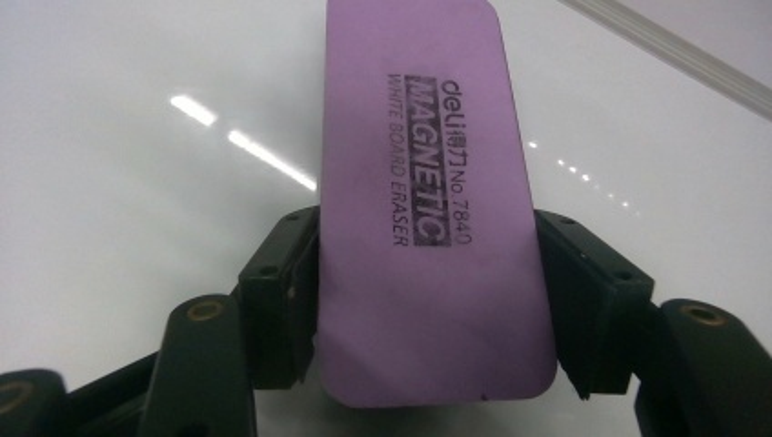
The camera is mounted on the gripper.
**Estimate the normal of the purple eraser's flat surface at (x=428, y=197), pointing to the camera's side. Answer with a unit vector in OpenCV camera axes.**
(0.11, -0.29, -0.95)

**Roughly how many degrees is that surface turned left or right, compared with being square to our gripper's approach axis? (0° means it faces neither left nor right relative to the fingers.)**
right by 7°

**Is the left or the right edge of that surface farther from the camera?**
right

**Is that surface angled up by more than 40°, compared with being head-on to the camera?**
no

